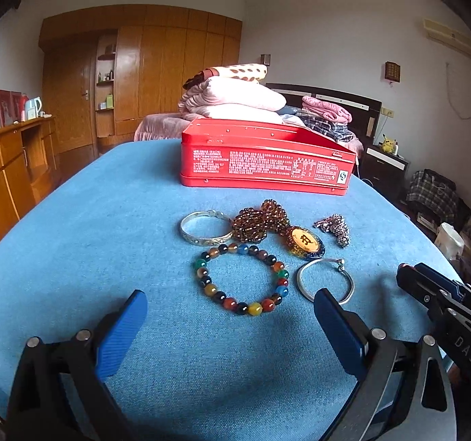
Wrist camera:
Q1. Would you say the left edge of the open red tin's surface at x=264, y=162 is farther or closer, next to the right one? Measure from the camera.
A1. Closer

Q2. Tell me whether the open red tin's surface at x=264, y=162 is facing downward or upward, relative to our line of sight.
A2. Down

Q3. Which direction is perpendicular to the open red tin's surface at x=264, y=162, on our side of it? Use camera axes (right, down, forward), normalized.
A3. (0.10, 0.53, -0.84)

